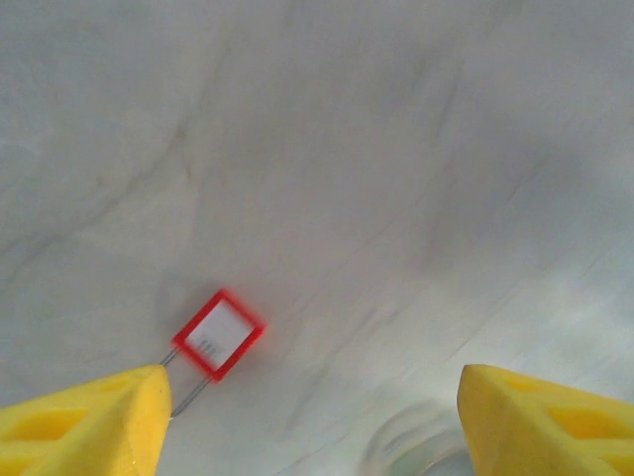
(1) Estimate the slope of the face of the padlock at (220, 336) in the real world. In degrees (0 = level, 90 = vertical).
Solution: 0°
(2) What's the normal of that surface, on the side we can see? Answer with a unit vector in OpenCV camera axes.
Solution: (0.14, -0.15, -0.98)
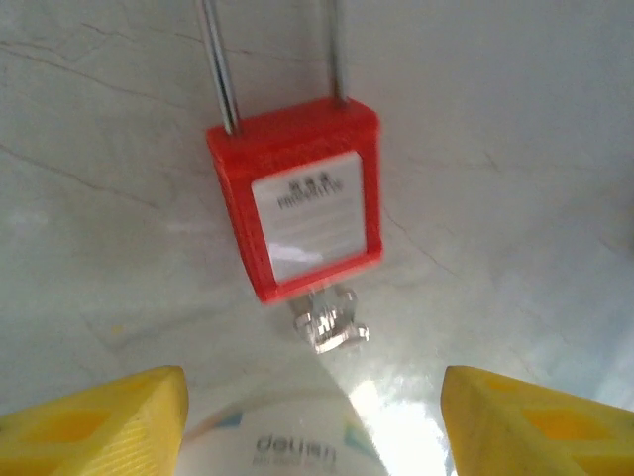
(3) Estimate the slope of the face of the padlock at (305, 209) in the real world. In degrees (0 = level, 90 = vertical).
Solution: 2°
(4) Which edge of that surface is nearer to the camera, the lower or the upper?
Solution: upper
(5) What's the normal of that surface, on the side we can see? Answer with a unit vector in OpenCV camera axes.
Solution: (0.38, 0.54, -0.75)
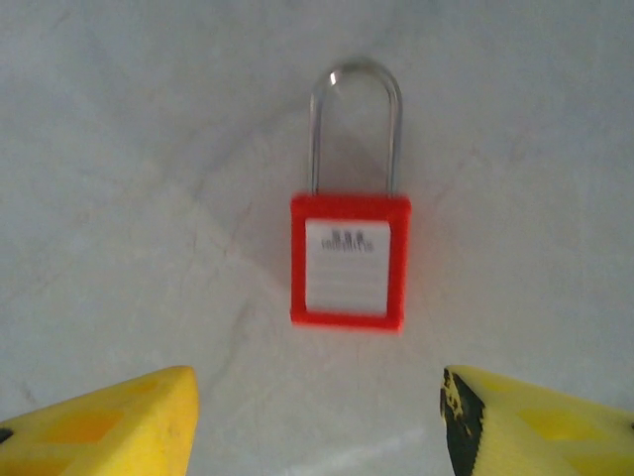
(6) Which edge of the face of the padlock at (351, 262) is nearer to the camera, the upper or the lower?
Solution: upper
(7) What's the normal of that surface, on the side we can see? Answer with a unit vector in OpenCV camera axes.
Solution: (-0.12, 0.24, -0.96)
